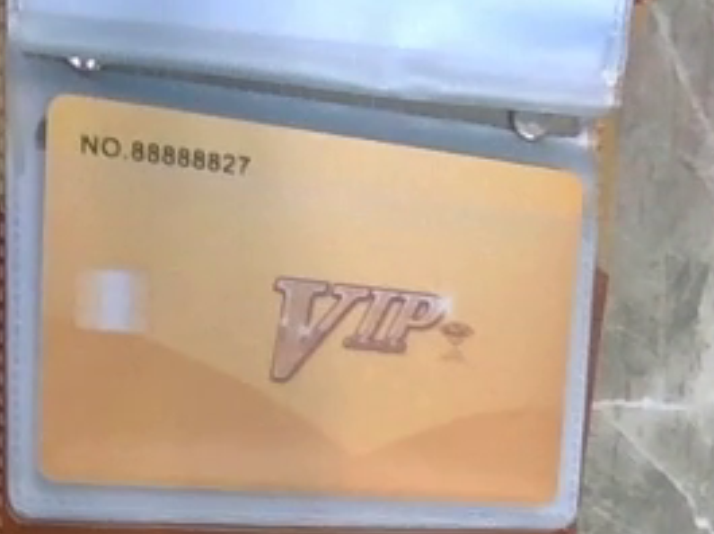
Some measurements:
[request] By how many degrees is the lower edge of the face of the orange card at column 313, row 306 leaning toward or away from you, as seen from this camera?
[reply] 7 deg toward me
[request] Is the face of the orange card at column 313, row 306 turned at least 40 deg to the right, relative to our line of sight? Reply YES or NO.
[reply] NO
